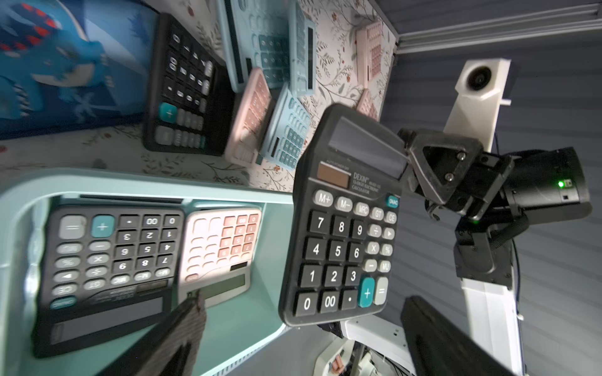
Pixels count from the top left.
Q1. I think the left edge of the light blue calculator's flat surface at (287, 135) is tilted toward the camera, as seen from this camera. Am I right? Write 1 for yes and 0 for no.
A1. 1

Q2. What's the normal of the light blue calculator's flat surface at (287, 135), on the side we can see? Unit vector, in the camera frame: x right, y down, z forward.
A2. (0.85, 0.33, -0.41)

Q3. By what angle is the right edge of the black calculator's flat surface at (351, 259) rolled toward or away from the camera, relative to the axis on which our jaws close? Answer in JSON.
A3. {"direction": "away", "degrees": 34}

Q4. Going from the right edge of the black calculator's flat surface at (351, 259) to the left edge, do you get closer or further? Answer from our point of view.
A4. Closer.

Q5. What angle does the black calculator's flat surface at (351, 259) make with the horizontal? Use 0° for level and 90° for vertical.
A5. 18 degrees.

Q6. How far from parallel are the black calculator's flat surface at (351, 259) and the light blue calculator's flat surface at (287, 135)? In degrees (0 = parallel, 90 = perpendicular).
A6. 33 degrees.

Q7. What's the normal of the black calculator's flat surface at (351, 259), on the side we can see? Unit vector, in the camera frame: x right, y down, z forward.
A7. (0.57, 0.05, -0.82)

